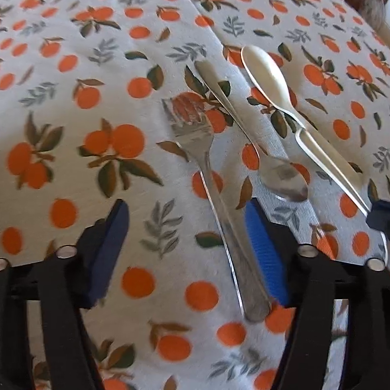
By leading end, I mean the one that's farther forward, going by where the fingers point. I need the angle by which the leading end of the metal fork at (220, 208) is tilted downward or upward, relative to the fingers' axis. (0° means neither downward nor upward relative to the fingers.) Upward by 50 deg
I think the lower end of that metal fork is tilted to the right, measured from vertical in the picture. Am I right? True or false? True
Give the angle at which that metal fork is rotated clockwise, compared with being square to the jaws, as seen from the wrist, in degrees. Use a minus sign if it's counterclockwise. -23
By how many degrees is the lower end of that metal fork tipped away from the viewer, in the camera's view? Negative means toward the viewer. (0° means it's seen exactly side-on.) -7
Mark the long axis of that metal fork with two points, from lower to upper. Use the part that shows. (260, 321) and (177, 94)
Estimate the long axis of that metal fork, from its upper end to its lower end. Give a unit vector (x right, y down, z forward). [0.32, 0.93, -0.19]
